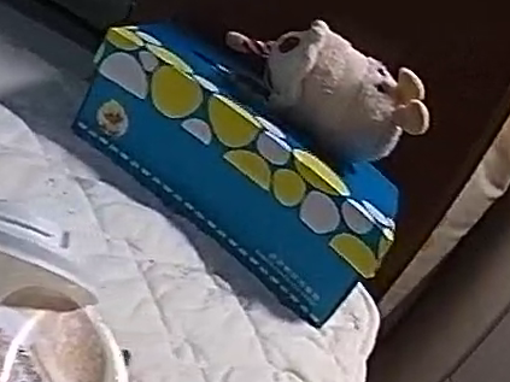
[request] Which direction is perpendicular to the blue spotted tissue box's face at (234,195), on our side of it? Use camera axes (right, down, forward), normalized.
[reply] [-0.31, 0.34, -0.89]
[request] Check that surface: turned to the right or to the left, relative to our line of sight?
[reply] left
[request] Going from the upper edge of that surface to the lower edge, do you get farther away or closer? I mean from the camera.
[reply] farther away
